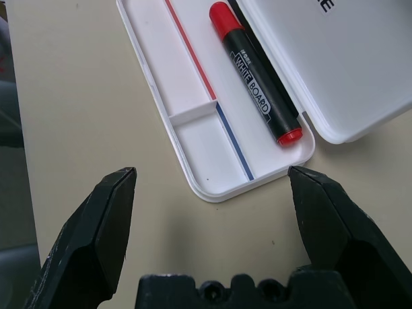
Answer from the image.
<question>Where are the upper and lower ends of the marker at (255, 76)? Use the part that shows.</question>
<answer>(215, 2) and (291, 144)</answer>
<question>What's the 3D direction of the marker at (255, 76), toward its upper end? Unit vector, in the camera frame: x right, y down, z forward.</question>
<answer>[-0.37, -0.88, 0.28]</answer>
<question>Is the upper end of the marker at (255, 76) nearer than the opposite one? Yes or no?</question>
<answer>No</answer>
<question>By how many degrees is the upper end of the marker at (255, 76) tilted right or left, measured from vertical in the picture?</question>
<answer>Left by 28 degrees</answer>
